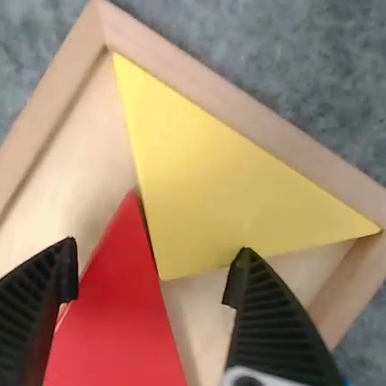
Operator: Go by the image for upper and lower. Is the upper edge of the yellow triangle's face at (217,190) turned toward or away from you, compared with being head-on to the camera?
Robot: toward me
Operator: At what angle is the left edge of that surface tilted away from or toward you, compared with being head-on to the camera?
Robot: toward me by 16 degrees
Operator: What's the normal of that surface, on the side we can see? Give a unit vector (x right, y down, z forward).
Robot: x=0.22, y=0.14, z=-0.96
